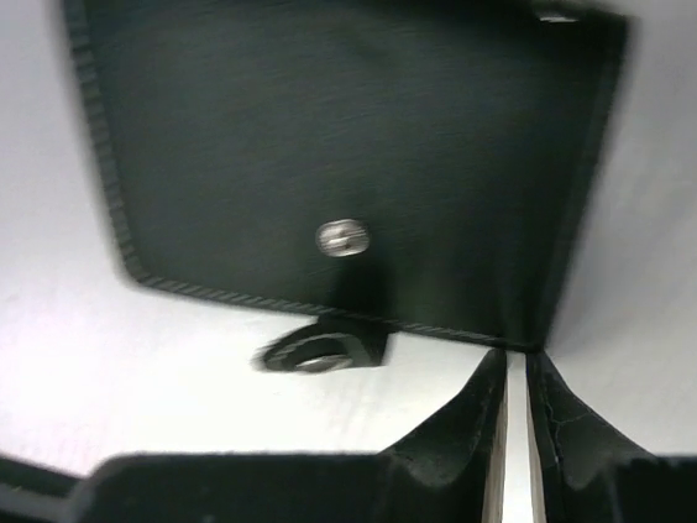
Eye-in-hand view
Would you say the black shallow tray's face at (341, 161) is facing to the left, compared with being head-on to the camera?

Yes

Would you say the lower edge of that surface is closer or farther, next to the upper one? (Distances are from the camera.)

Farther

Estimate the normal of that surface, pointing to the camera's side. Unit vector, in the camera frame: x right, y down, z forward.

(-0.21, 0.51, -0.84)

